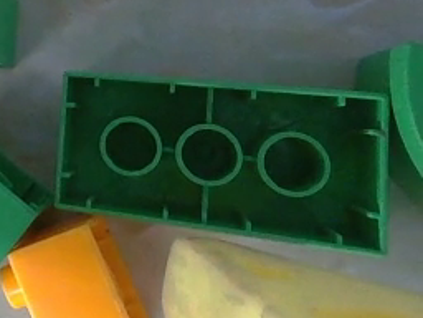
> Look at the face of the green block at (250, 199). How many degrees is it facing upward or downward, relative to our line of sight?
7 deg downward.
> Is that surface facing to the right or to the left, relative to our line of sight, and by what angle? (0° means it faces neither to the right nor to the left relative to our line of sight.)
6 deg to the right.
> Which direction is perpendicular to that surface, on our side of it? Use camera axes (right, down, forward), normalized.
[0.06, 0.07, -1.00]
